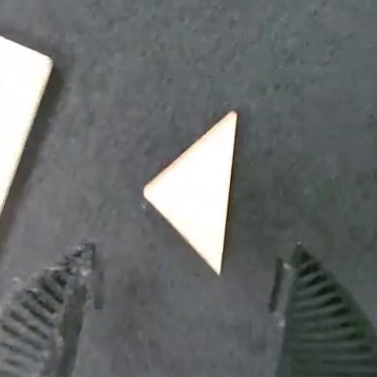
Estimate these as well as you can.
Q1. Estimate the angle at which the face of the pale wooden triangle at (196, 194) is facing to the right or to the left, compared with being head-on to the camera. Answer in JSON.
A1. {"direction": "right", "degrees": 12}

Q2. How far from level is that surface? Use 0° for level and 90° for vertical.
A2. 4°

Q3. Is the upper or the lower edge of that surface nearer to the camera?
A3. upper

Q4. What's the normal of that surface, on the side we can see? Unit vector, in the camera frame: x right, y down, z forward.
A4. [0.18, 0.31, -0.93]

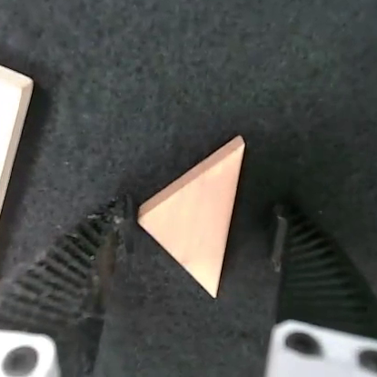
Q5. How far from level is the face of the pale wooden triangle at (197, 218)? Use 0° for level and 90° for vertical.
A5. 2°

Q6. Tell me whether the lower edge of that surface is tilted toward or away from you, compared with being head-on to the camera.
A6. away

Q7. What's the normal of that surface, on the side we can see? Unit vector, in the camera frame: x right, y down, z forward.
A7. [0.08, 0.51, -0.85]

